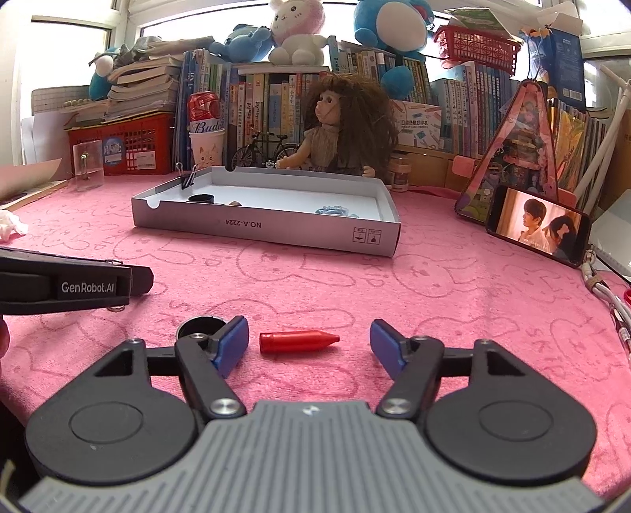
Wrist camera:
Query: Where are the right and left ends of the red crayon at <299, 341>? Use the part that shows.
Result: <339, 338> and <259, 344>
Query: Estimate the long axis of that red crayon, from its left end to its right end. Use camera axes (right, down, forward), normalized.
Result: [0.97, -0.02, 0.25]
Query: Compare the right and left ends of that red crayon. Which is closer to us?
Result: Left
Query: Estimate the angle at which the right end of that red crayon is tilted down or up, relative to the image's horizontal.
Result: Up by 4°
